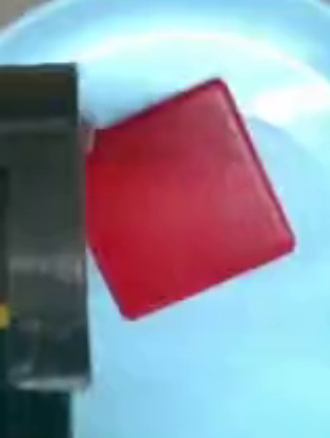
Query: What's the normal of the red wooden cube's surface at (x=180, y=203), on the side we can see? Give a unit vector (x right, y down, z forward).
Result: (0.02, 0.11, -0.99)
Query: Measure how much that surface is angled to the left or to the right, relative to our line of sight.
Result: to the right by 2°
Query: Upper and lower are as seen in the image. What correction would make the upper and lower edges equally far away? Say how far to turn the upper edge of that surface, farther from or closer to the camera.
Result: turn it farther from the camera by 5°
